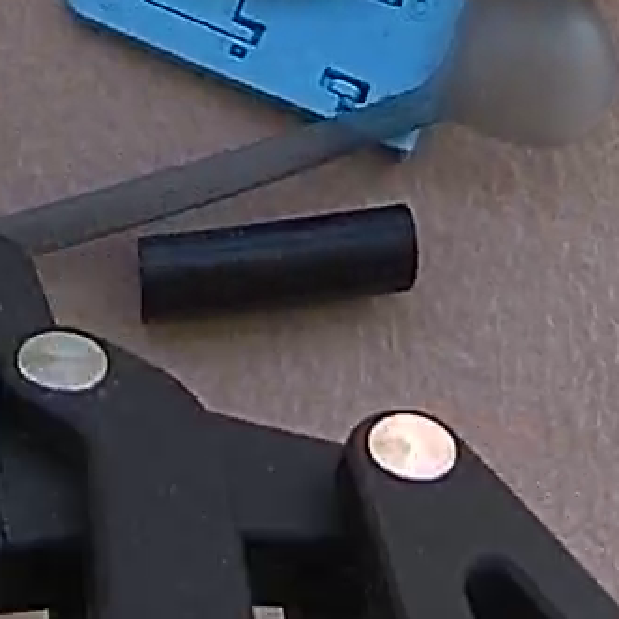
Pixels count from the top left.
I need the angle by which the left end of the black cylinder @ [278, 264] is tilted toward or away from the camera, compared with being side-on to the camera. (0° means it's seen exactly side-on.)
toward by 11°
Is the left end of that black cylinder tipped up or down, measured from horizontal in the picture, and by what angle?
down by 9°
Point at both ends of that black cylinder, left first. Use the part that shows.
[139, 283] and [416, 240]
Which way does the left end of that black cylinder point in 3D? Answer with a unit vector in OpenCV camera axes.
x=-0.97, y=0.12, z=-0.21
